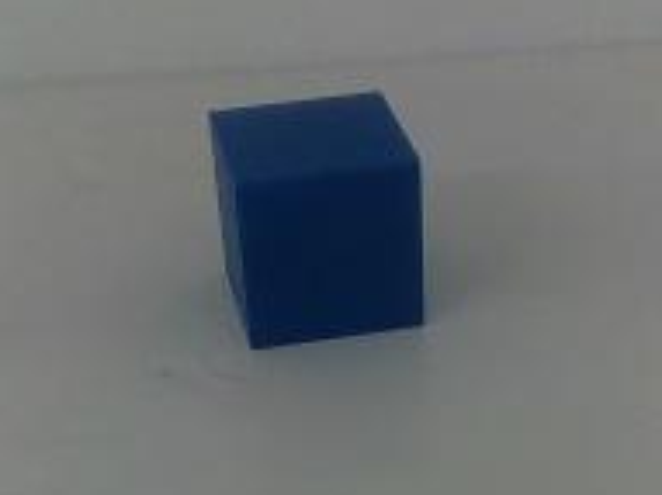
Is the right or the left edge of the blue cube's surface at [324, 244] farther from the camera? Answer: right
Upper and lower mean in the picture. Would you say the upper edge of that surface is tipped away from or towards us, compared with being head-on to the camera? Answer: towards
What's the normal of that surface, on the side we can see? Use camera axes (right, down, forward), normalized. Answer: (0.19, 0.49, -0.85)
